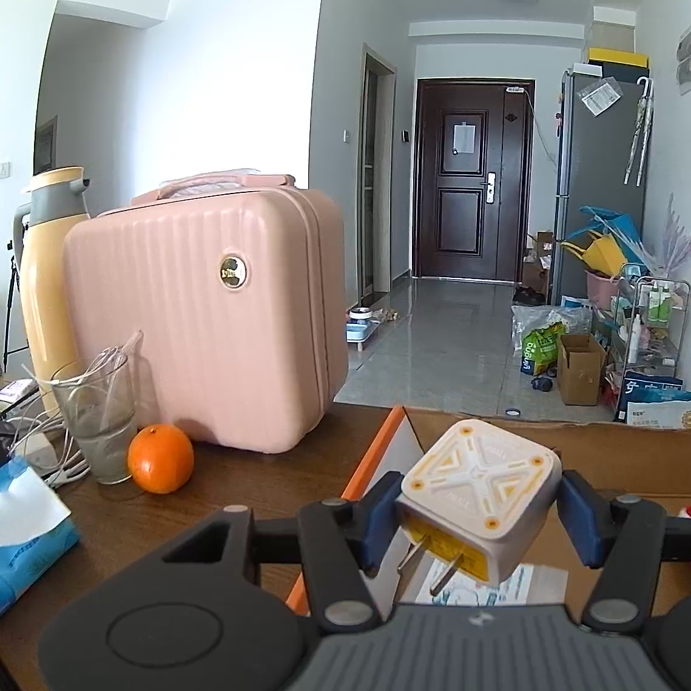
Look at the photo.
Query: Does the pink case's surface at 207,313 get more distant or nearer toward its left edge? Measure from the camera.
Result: More distant
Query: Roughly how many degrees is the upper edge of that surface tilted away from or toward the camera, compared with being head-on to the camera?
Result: 20 degrees toward
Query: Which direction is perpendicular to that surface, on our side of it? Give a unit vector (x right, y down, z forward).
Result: [-0.31, 0.35, -0.88]
